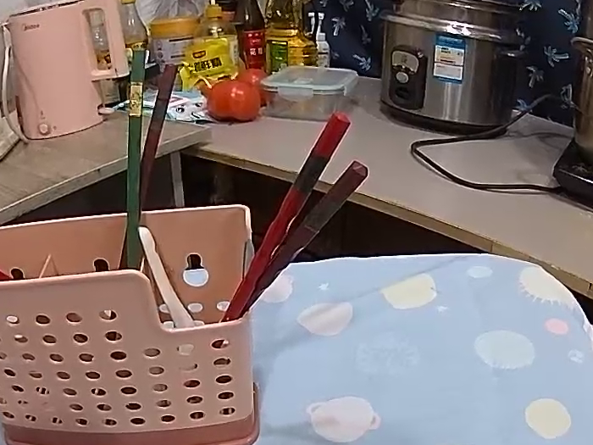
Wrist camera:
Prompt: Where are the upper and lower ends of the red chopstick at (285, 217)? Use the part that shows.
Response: (344, 114) and (228, 322)

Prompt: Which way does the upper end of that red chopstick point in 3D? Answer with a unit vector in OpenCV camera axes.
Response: [0.43, -0.75, -0.50]

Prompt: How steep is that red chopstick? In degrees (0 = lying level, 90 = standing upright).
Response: 63 deg

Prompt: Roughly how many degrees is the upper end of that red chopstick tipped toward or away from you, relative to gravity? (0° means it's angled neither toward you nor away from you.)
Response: 7 deg toward me

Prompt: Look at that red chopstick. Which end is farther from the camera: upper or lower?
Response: the lower end

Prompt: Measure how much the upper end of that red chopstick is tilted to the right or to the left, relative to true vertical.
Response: 26 deg to the right

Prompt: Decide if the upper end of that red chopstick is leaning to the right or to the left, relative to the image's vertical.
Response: to the right

